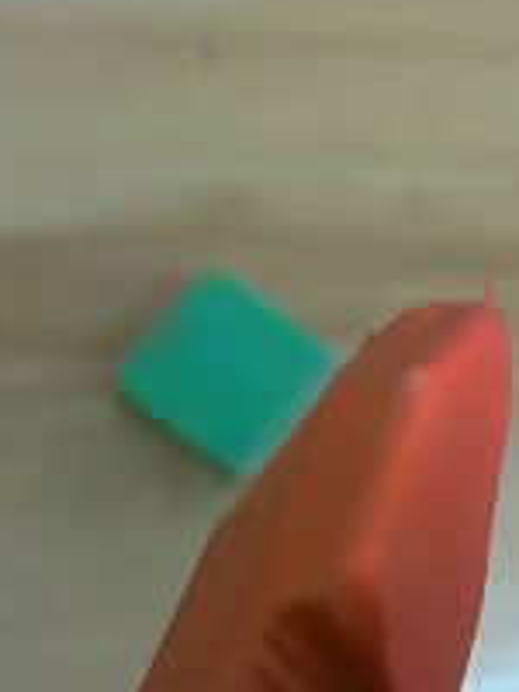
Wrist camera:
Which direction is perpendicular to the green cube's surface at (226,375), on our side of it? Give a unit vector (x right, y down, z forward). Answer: x=0.02, y=-0.20, z=-0.98
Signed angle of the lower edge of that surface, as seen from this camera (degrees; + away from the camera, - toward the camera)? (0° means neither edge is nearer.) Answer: -11
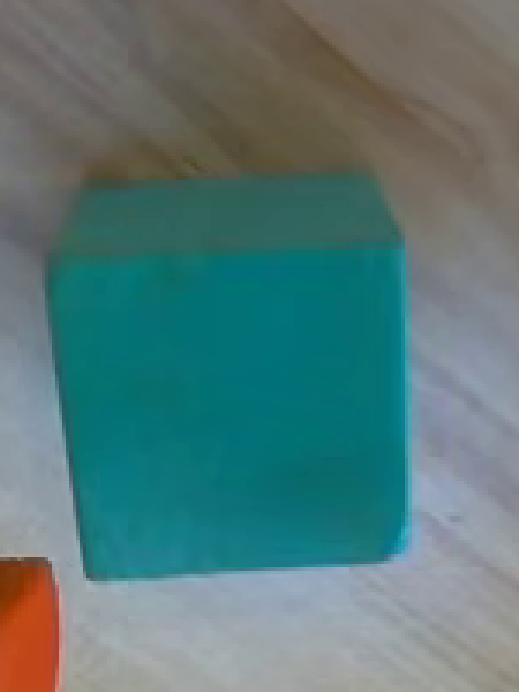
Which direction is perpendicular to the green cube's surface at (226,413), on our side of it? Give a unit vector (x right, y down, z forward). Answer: x=0.04, y=0.30, z=-0.95
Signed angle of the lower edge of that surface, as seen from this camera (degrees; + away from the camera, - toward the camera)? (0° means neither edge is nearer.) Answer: 20
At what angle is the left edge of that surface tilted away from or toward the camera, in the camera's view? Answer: 1 degree toward the camera.
